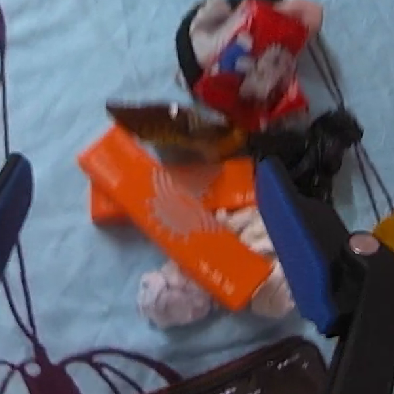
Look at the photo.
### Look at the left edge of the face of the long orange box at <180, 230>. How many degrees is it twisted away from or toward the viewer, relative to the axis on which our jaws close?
1 deg toward the viewer.

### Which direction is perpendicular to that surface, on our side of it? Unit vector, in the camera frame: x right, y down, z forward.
(0.16, -0.21, -0.96)

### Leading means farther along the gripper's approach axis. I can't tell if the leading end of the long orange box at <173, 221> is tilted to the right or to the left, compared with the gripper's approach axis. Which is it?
To the left.

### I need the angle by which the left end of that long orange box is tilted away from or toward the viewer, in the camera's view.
2 deg away from the viewer.

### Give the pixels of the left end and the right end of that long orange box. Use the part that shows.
<94, 141> and <254, 296>

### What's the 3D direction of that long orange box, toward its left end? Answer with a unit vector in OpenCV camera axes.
(-0.72, -0.70, 0.04)

